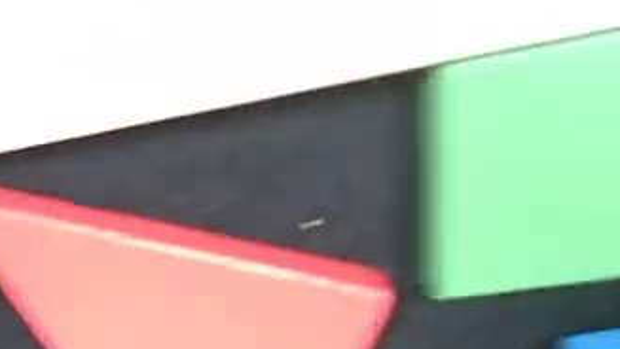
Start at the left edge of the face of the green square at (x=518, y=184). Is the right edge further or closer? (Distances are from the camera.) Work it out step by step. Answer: Normal (right, down, forward): (0.19, 0.34, -0.92)
Result: Further.
